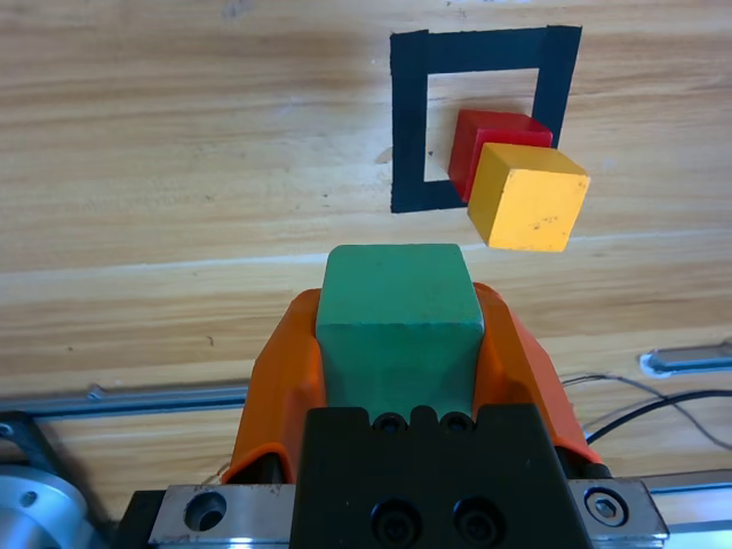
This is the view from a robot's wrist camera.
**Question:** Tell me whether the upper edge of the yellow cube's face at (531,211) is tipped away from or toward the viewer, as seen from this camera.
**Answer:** toward

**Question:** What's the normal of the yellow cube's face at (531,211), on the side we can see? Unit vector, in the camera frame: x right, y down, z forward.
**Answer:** [0.04, 0.55, -0.83]

